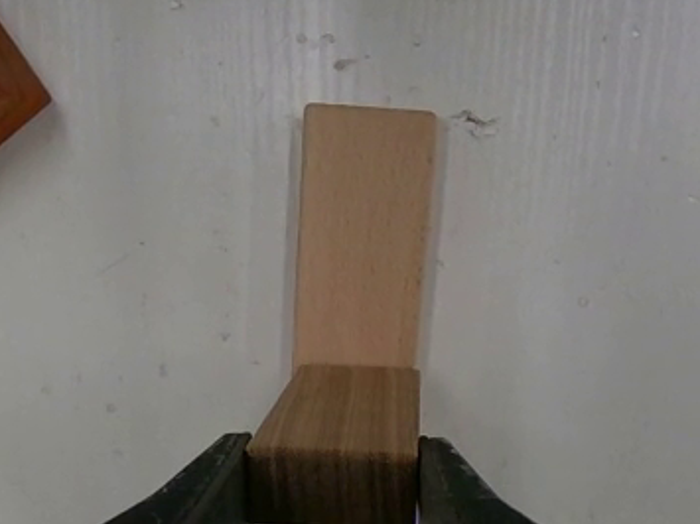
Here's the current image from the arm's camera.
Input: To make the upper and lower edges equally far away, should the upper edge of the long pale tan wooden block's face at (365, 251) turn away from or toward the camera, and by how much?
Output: Turn it away from the camera by 6 deg.
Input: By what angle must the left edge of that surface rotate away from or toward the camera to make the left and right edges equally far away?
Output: Turn it toward the camera by 7 deg.
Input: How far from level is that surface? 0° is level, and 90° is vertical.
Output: 1 deg.
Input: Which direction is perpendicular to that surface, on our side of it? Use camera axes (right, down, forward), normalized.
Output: [-0.14, 0.12, -0.98]
